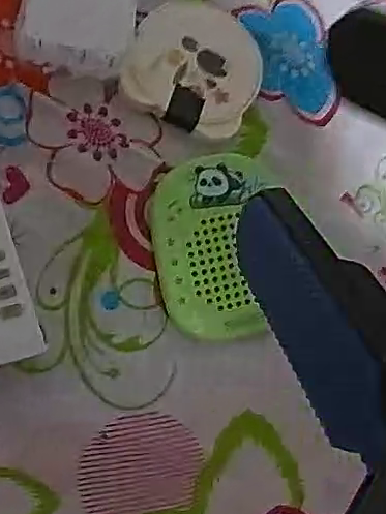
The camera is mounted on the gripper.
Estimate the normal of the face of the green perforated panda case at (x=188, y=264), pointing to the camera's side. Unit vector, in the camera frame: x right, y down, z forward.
x=0.35, y=-0.18, z=-0.92

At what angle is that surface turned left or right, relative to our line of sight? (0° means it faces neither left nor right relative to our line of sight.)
21 deg right

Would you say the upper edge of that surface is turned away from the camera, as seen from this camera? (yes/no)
yes

